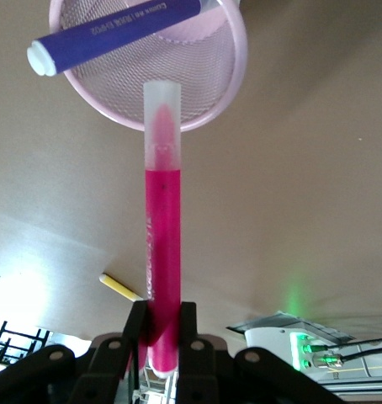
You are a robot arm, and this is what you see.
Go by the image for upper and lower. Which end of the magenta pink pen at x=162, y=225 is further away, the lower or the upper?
Lower.
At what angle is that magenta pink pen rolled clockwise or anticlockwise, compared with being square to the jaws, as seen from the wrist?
0 deg.
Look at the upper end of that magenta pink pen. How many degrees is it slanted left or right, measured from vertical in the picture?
1 deg left.
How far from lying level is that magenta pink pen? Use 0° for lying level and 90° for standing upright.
44 deg.
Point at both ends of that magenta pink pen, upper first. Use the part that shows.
x=160, y=81 and x=165, y=377
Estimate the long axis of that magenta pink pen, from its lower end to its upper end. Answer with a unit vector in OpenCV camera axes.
[0.00, -0.99, -0.16]
